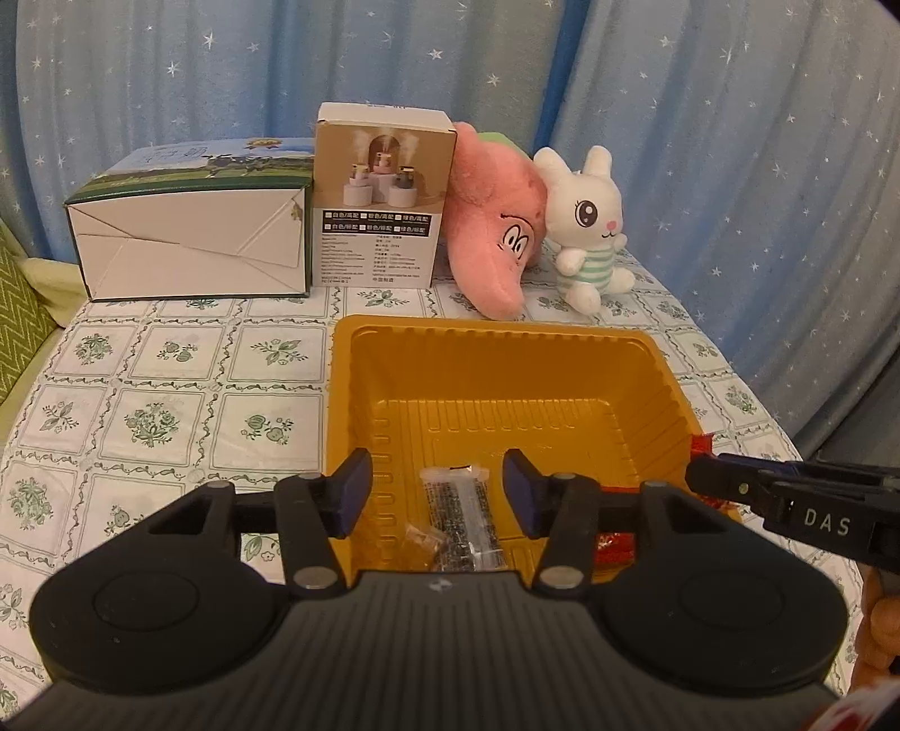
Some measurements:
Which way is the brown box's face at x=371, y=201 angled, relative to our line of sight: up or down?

Down

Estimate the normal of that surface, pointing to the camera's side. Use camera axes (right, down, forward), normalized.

x=0.20, y=0.68, z=-0.71

